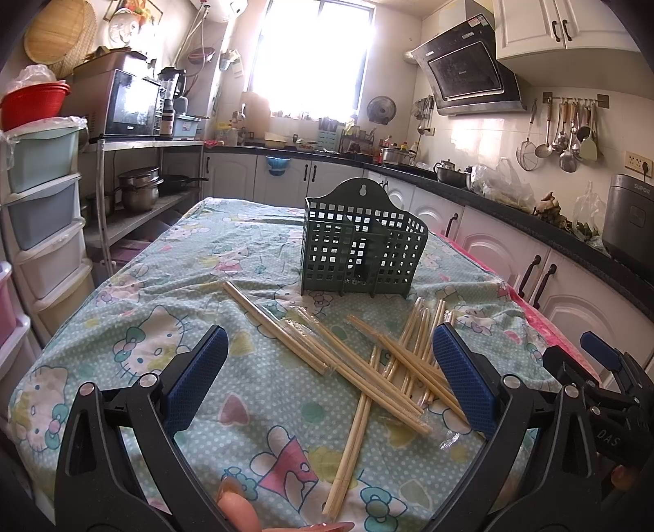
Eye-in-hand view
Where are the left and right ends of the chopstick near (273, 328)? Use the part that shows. (224, 281) and (325, 371)
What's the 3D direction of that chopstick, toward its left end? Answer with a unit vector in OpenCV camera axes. x=-0.73, y=-0.40, z=0.55
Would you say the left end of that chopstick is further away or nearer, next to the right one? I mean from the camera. Further away.
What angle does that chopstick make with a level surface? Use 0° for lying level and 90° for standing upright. 1°.
